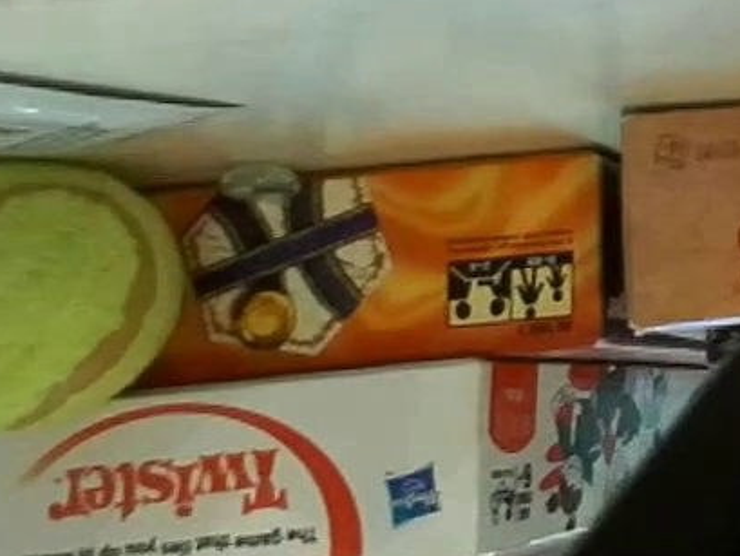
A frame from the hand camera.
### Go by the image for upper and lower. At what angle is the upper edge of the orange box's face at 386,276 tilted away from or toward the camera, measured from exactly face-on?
3 deg away

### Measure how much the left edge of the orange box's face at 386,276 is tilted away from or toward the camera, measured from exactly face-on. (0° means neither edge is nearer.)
27 deg away

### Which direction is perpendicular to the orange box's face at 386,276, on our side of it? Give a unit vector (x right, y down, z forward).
x=-0.46, y=-0.04, z=-0.89

